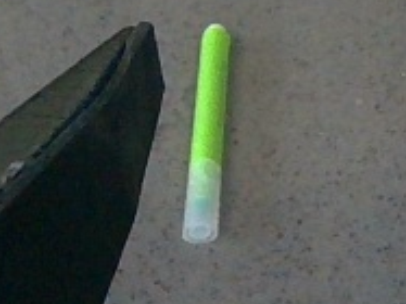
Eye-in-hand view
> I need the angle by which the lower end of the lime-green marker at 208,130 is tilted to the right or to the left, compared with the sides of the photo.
to the left by 4°
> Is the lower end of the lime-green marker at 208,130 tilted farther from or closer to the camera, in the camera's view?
closer to the camera
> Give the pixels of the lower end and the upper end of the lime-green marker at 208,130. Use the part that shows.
199,242 and 216,24
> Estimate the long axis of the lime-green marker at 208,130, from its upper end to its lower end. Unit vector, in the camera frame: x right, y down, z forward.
x=-0.04, y=0.77, z=-0.64
